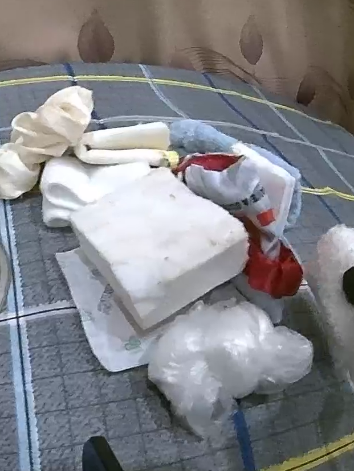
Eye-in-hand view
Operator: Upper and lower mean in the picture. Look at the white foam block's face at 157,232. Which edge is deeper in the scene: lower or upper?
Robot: upper
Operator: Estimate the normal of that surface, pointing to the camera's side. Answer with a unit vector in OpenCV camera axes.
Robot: x=-0.03, y=-0.69, z=-0.72
